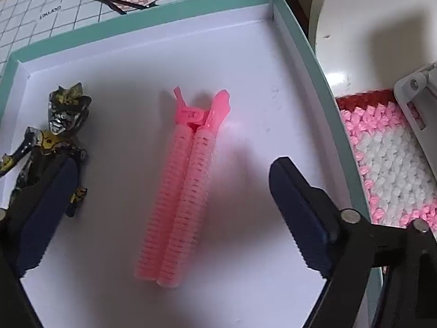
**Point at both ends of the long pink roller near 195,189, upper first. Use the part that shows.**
219,88 and 166,287

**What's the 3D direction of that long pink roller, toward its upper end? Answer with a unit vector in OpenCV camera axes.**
[0.20, -0.94, 0.27]

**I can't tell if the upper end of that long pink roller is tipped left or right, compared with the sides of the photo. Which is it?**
right

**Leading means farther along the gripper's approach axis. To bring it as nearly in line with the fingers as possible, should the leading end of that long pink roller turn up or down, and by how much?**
turn it 44 degrees down

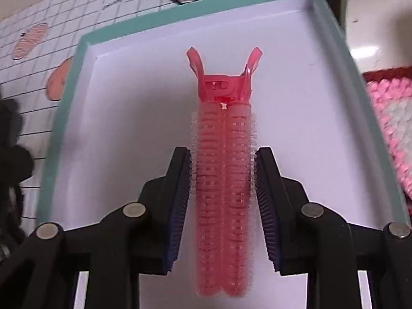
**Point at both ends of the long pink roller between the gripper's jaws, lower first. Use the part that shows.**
219,296 and 226,47

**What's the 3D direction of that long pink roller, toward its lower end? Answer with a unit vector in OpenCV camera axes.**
[-0.03, 1.00, 0.01]

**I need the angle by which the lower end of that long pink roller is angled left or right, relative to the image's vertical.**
2 degrees left

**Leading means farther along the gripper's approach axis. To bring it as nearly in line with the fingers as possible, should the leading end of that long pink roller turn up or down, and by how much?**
turn it 61 degrees down

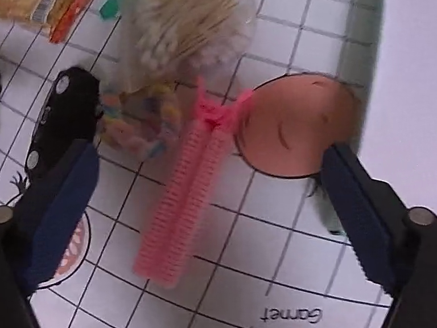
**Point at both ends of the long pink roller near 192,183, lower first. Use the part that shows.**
152,282 and 230,82

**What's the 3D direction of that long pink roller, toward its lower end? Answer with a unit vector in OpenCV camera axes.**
[-0.34, 0.93, -0.14]

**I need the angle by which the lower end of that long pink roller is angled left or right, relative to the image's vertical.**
21 degrees left

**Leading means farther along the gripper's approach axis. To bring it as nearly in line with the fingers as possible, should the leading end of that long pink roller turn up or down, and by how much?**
turn it 48 degrees down

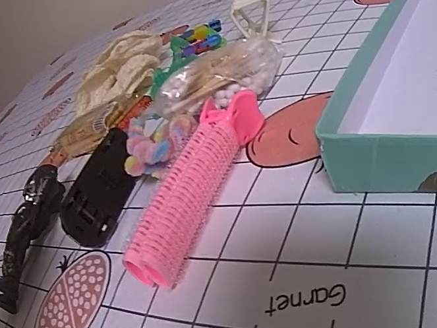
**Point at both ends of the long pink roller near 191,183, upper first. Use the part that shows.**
251,90 and 143,283

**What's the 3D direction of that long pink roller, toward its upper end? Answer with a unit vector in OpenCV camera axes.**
[0.41, -0.68, 0.61]

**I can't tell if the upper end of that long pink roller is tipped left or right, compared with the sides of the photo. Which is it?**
right

